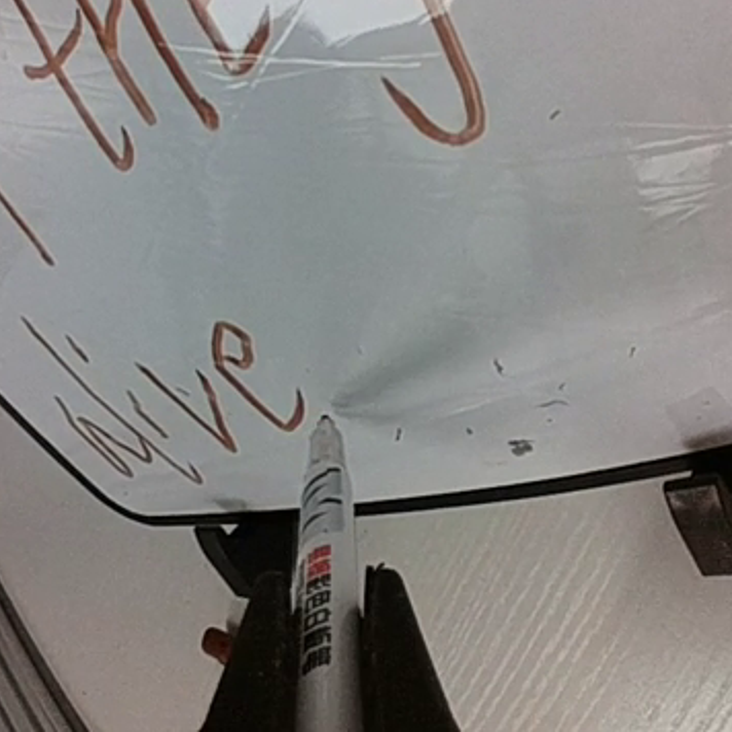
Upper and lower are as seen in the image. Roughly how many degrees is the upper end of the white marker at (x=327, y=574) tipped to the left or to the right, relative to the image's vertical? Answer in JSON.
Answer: {"direction": "left", "degrees": 2}
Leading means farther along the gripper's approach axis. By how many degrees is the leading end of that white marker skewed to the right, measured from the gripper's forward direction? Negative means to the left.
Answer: -1
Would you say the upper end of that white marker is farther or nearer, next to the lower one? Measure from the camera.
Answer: farther
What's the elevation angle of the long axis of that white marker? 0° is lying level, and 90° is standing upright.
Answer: 42°
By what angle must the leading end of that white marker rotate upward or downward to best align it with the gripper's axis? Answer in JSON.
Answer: {"turn": "up", "degrees": 22}
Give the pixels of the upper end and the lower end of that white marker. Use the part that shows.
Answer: (x=323, y=418) and (x=332, y=731)
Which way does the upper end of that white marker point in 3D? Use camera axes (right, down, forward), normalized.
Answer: [-0.07, -0.25, 0.97]
